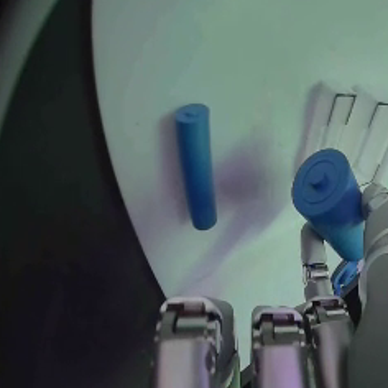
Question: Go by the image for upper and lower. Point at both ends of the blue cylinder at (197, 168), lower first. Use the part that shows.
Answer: (206, 229) and (191, 104)

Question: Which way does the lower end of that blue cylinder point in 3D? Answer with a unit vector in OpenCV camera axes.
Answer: x=0.18, y=0.75, z=0.63

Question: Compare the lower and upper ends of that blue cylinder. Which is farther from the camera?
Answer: lower

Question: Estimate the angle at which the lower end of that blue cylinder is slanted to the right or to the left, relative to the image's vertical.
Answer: 7 degrees right

